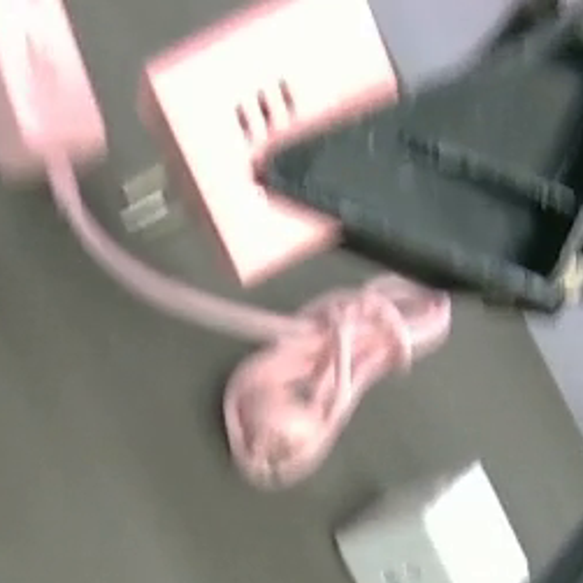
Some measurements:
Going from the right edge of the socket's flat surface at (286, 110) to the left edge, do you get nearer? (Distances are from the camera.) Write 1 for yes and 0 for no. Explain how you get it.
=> Normal (right, down, forward): [0.18, -0.06, -0.98]
Result: 1
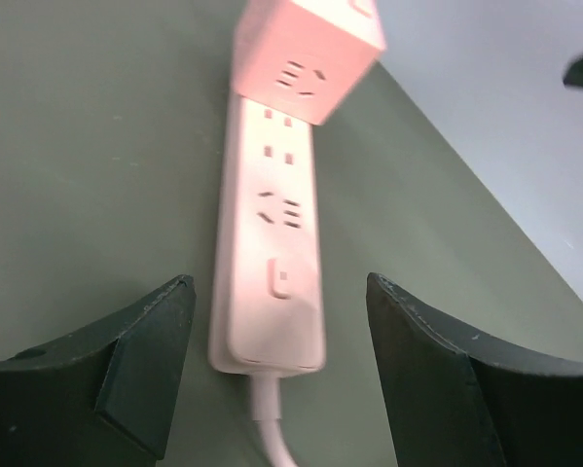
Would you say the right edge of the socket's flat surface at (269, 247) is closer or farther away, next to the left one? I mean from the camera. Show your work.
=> Normal (right, down, forward): [0.50, -0.43, -0.75]
Result: Farther away.
